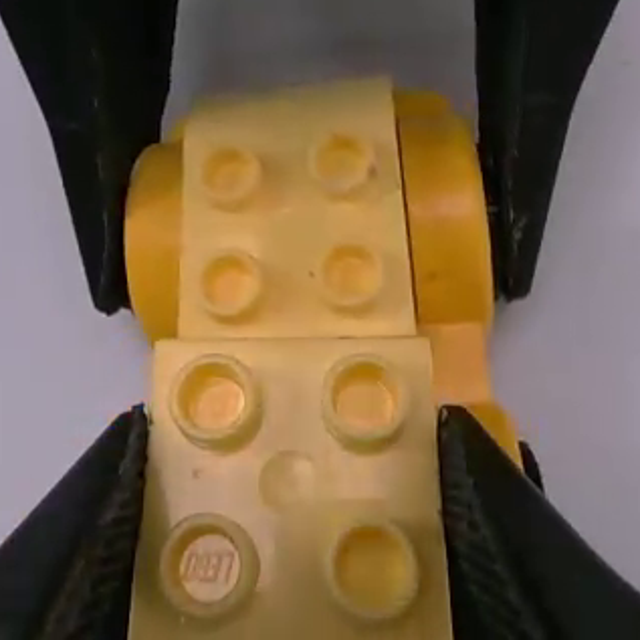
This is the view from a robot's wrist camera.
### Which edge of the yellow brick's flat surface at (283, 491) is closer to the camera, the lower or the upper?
Lower.

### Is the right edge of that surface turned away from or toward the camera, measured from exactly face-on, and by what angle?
Toward by 5°.

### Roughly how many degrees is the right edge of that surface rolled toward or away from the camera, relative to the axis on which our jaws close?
Toward by 3°.

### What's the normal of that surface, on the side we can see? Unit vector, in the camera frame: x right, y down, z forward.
x=-0.04, y=-0.36, z=-0.93

